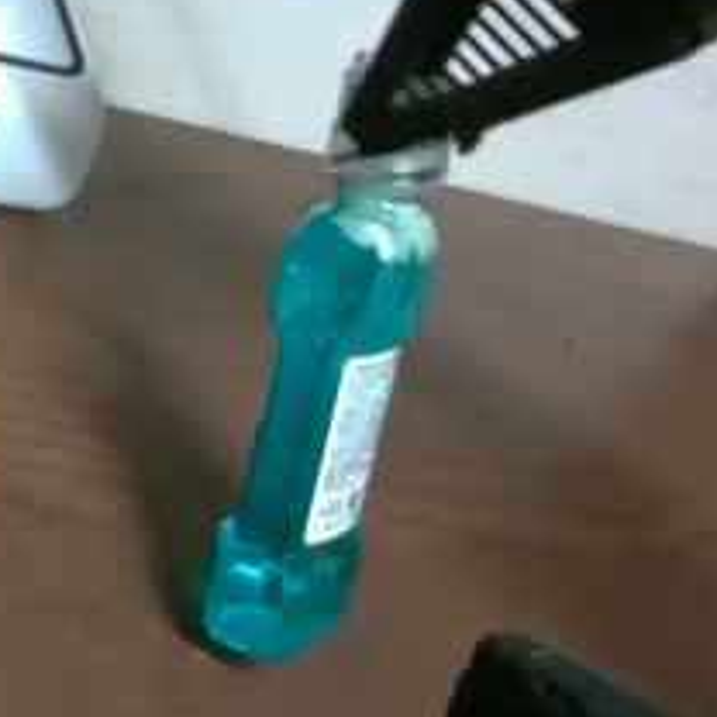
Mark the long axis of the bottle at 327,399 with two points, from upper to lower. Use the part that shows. 391,133 and 262,665
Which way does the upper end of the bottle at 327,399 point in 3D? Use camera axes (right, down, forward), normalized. x=0.22, y=-0.94, z=-0.25
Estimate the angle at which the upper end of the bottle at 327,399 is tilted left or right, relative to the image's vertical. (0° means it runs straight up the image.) Right by 14°
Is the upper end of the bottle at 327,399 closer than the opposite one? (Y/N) Y
